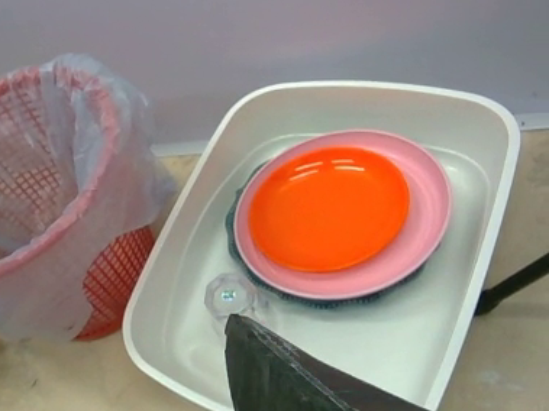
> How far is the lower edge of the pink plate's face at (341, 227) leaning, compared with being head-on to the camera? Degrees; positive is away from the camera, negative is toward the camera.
-31
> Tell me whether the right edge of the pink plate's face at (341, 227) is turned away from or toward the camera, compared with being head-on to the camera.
toward
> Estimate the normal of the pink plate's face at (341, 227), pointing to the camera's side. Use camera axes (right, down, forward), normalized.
[-0.25, -0.54, -0.80]
